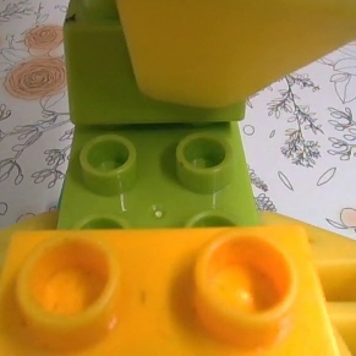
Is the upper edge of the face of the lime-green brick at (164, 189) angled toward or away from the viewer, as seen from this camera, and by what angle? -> 35° away.
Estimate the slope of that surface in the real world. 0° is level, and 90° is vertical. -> 2°.
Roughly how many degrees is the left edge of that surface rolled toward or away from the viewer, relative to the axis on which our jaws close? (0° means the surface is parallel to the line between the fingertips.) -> 1° away.
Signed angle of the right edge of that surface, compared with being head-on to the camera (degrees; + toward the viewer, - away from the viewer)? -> 1
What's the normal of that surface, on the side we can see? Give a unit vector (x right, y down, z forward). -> x=0.00, y=-0.60, z=-0.80
